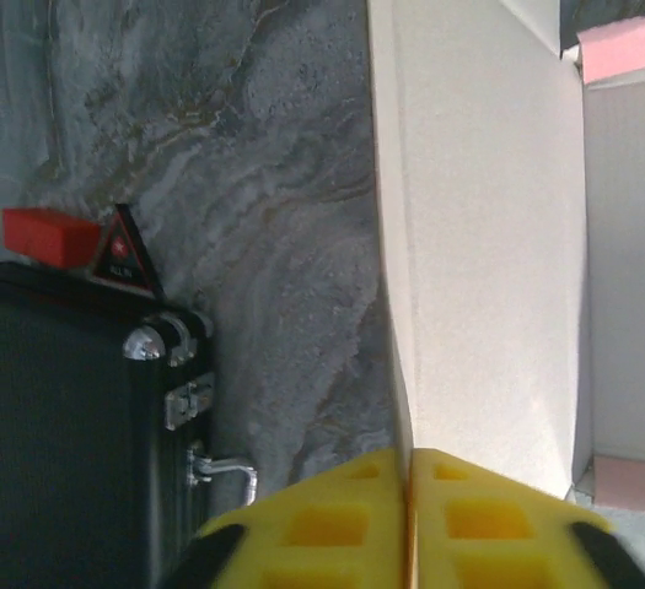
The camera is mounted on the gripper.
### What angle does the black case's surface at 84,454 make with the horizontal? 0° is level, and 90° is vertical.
2°

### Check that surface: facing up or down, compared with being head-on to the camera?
down

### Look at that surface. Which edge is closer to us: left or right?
right

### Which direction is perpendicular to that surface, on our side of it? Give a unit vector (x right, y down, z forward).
[-0.46, 0.22, -0.86]

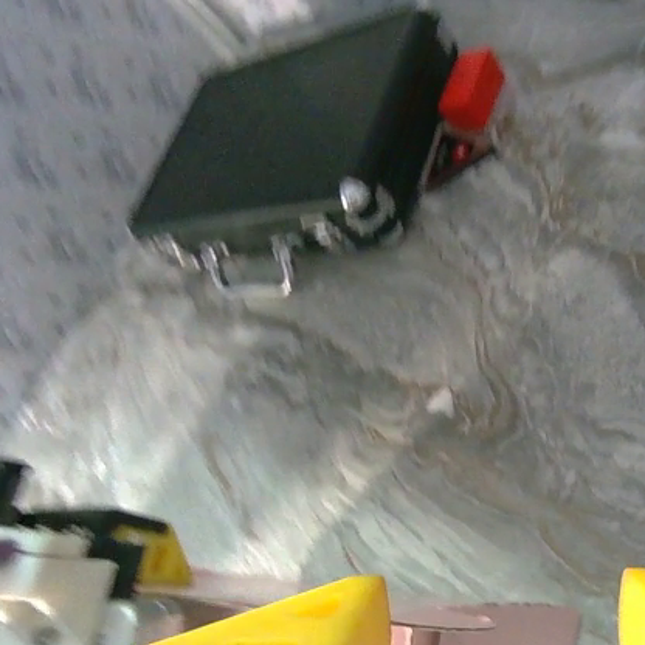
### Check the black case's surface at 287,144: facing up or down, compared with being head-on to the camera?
up

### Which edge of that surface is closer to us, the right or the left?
right

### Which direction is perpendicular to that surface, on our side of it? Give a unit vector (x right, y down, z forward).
[-0.65, -0.44, -0.62]

